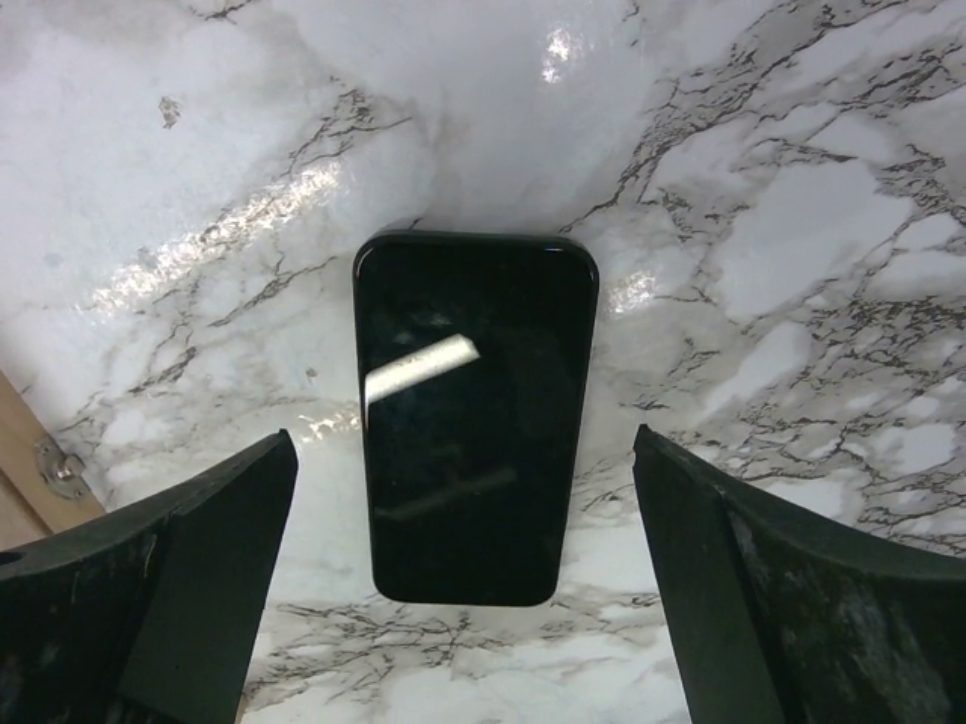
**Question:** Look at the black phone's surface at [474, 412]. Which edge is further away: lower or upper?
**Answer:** Lower.

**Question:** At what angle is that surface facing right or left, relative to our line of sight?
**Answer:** Left by 2 deg.

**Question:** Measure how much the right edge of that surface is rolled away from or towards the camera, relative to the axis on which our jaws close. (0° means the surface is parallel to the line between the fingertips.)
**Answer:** Towards by 1 deg.

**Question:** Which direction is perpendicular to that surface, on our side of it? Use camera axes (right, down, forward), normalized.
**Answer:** x=-0.01, y=0.45, z=-0.89

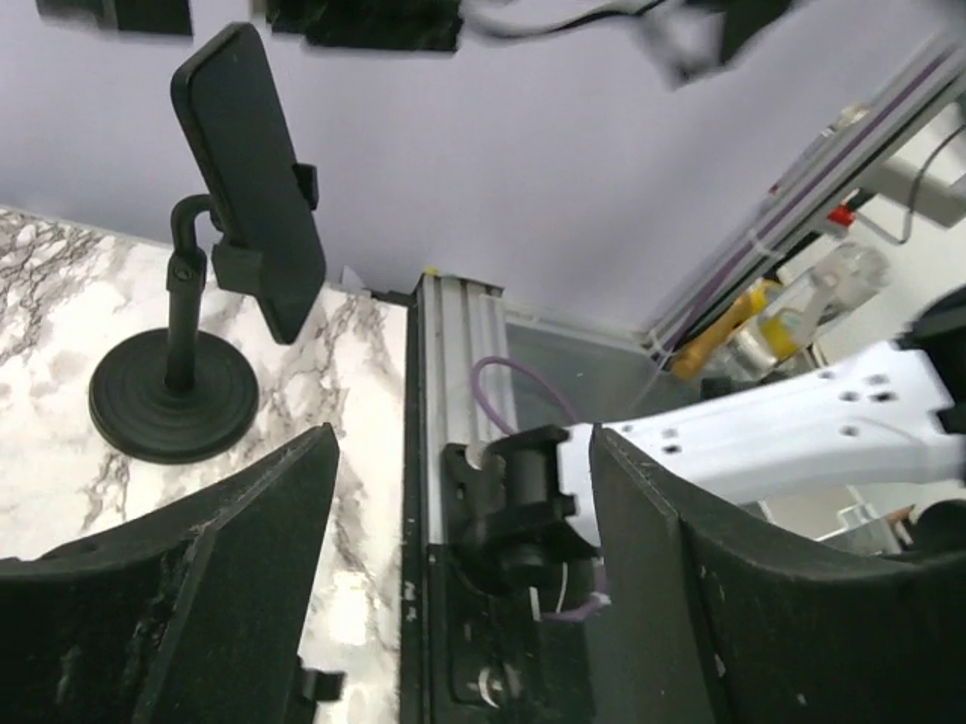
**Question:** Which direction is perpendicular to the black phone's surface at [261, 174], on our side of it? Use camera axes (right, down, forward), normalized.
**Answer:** x=0.99, y=0.06, z=-0.12

